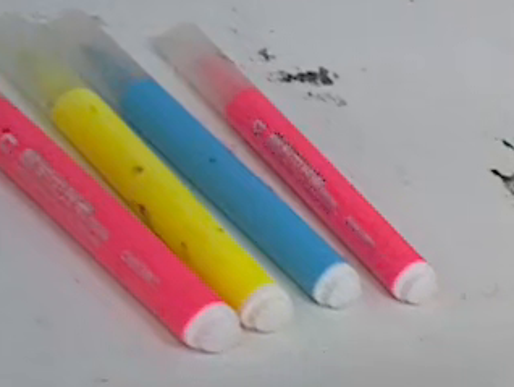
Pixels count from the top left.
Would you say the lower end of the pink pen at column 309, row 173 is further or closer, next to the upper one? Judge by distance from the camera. closer
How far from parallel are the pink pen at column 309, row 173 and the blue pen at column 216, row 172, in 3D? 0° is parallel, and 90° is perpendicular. 5°
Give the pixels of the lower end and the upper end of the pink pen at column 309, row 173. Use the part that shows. column 428, row 298 and column 169, row 28
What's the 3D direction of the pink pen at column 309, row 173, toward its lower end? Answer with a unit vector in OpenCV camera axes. x=0.46, y=0.54, z=-0.70
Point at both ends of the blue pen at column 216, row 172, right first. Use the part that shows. column 351, row 303 and column 56, row 17
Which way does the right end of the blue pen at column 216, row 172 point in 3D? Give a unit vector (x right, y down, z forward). x=0.52, y=0.55, z=-0.65
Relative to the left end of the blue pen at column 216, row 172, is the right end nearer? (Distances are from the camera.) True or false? true
